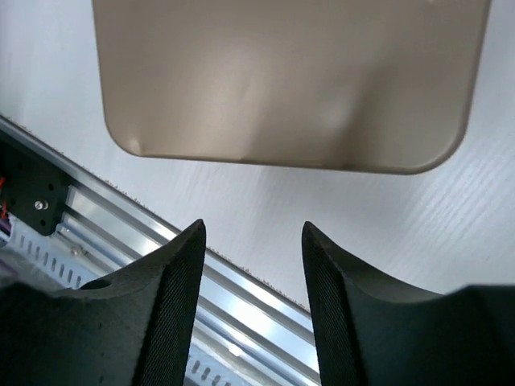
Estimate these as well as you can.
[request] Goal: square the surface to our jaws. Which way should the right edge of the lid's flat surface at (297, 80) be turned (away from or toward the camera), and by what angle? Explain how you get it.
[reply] Normal (right, down, forward): [-0.31, 0.24, -0.92]
Line between the fingertips: [1.00, 0.01, 0.00]
Result: turn it away from the camera by 18 deg
